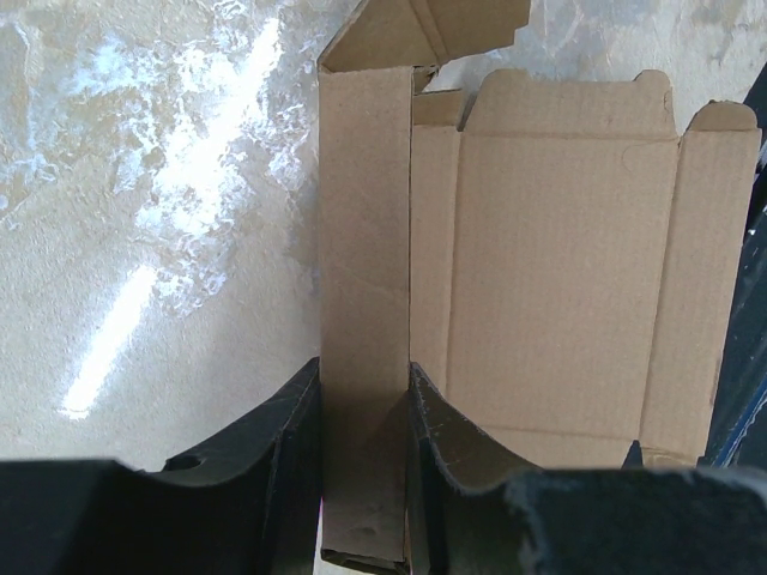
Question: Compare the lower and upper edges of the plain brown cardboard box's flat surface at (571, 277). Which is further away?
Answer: lower

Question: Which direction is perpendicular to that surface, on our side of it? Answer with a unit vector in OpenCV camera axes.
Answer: x=-0.12, y=0.16, z=-0.98

